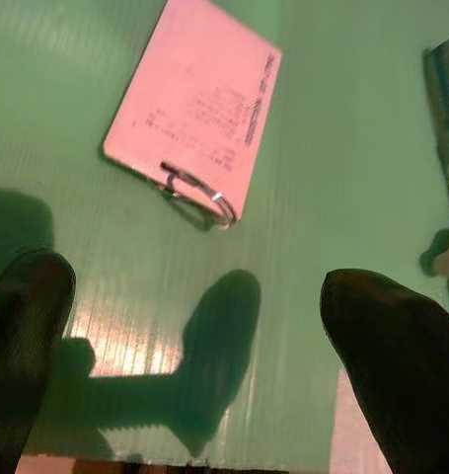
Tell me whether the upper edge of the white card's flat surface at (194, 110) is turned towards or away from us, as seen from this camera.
Away.
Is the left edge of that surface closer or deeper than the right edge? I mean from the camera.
Closer.
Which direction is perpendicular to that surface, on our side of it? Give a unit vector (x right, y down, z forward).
(0.53, -0.18, -0.83)
